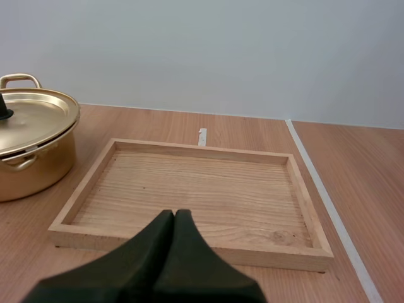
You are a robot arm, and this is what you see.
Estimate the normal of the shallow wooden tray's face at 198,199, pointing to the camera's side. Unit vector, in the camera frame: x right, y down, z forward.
x=0.06, y=-0.81, z=-0.58
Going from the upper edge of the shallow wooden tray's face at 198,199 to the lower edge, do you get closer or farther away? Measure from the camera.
Closer.
